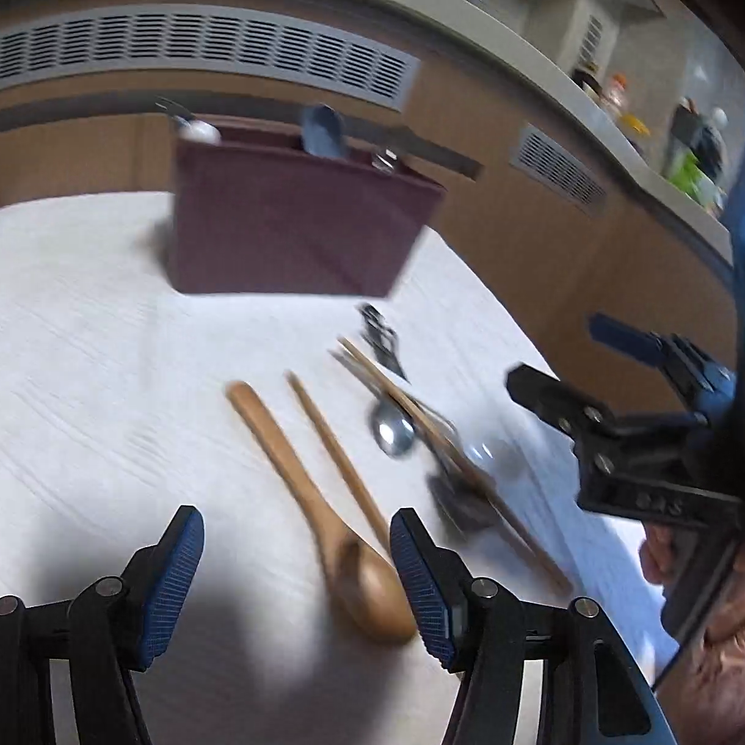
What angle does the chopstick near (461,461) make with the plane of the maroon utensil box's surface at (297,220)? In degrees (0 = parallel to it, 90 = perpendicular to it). 65°.
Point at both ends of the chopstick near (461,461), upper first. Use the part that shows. (339,338) and (570,591)
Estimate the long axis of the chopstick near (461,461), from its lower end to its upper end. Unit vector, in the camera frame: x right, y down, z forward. x=-0.69, y=-0.68, z=0.25
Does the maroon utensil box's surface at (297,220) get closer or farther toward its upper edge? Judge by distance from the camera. Closer.
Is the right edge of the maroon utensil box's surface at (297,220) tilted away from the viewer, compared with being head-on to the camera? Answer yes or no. Yes.
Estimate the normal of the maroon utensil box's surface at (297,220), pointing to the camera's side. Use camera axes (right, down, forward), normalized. x=0.40, y=0.73, z=-0.55
